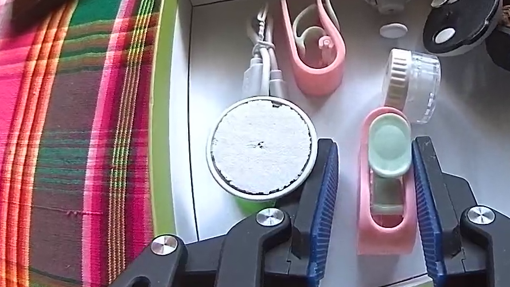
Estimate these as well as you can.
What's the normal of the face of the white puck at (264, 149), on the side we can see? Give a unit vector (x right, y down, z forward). [-0.23, -0.44, -0.87]
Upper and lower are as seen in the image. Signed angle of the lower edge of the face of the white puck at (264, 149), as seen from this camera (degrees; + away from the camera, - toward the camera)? -25
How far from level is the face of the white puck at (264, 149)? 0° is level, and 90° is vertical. 6 deg
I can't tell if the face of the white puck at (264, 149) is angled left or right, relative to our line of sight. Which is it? left
